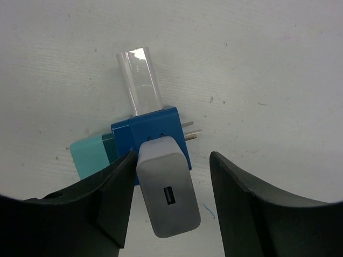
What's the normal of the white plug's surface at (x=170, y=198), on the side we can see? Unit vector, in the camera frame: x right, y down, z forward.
[0.04, 0.07, -1.00]

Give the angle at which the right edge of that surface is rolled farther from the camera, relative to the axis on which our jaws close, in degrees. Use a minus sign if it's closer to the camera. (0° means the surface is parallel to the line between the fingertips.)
4

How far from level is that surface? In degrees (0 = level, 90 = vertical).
3 degrees

